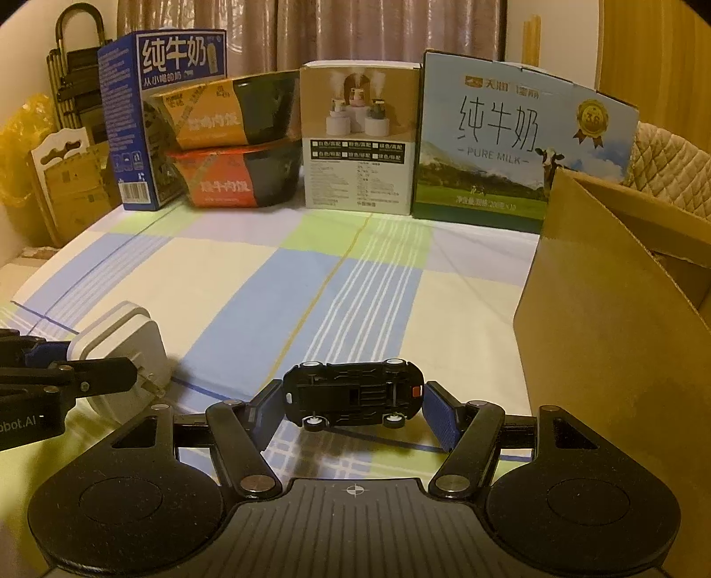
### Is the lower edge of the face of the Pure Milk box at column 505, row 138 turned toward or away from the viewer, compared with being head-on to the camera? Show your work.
Normal (right, down, forward): (-0.14, 0.58, -0.80)
Result: Away

